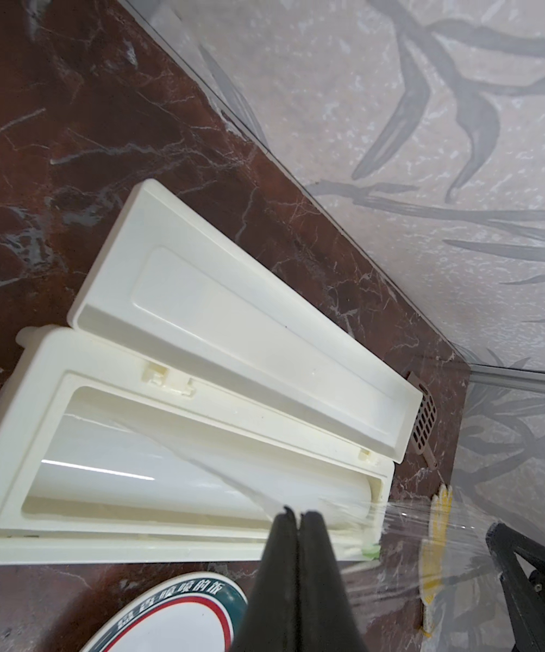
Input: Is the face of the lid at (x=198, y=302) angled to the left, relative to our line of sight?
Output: no
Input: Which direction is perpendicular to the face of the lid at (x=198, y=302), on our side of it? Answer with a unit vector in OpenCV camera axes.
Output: (0.65, 0.17, -0.74)
